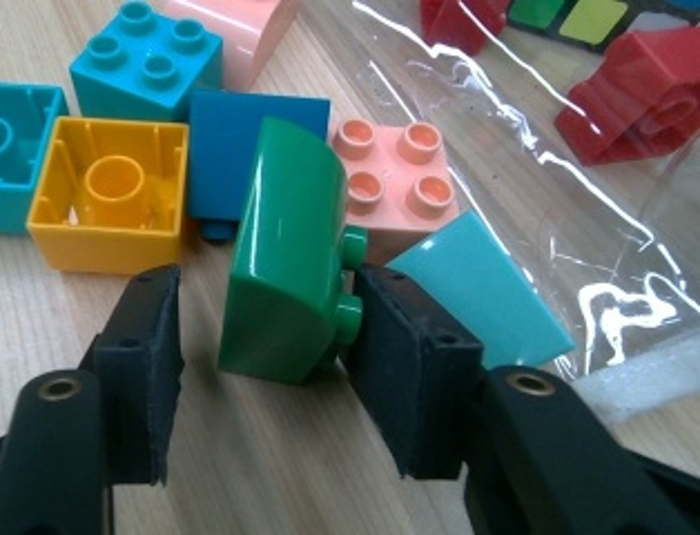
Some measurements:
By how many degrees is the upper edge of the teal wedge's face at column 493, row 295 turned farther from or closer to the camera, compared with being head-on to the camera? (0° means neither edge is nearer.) 3 deg farther from the camera
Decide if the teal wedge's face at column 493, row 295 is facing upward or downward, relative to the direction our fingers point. upward
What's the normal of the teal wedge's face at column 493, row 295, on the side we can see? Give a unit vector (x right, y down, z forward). [-0.34, -0.11, -0.93]
